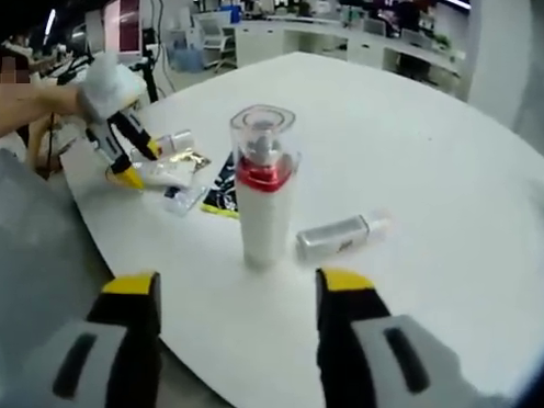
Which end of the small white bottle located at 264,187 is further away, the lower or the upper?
the lower end
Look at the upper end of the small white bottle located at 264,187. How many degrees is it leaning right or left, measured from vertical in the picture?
left by 2°
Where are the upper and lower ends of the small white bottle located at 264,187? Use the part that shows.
259,105 and 266,268
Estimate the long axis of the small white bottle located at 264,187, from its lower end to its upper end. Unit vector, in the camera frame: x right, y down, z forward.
x=-0.01, y=-0.75, z=-0.66
